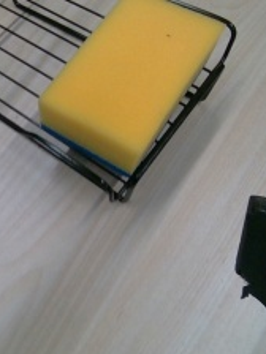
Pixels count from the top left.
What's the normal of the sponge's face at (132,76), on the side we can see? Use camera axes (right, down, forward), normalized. x=0.14, y=-0.39, z=-0.91
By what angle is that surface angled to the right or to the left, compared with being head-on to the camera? right by 8°
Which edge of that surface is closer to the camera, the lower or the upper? lower
